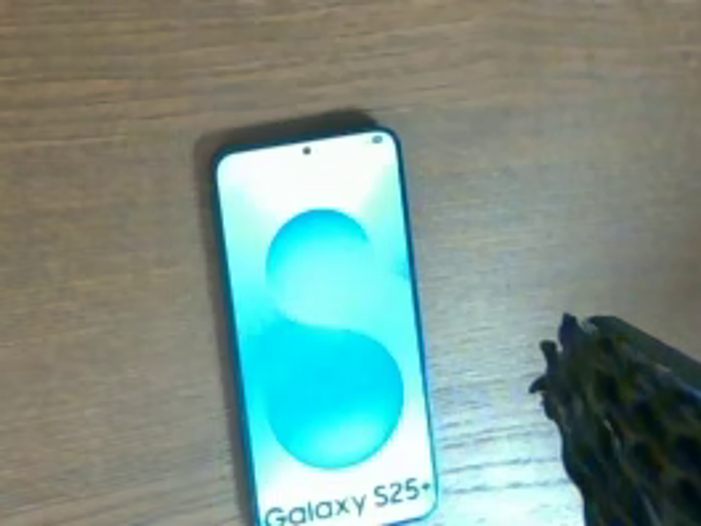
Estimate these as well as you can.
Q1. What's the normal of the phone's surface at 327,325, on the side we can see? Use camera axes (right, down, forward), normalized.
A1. x=0.35, y=0.24, z=-0.91

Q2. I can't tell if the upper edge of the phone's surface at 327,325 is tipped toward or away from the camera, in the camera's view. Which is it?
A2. Toward the camera

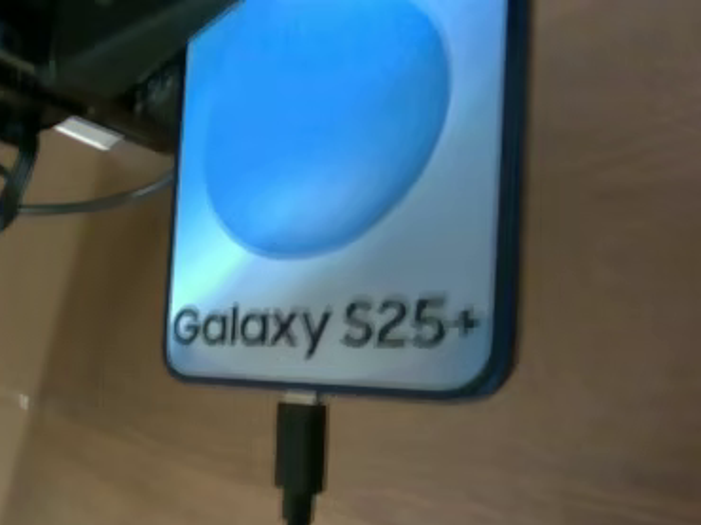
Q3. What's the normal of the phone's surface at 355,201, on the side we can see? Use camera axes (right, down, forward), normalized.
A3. x=-0.43, y=-0.21, z=-0.88

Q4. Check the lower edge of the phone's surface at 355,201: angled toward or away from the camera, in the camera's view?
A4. Toward the camera

